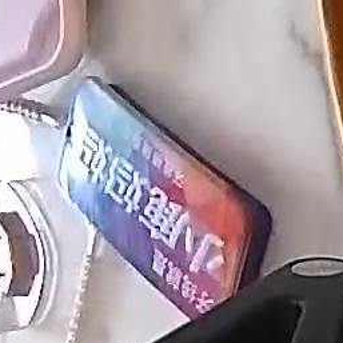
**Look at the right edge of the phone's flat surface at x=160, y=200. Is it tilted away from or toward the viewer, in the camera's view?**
Toward the viewer

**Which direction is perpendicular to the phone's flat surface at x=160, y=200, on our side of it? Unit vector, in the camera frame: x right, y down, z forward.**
(-0.74, 0.02, -0.67)

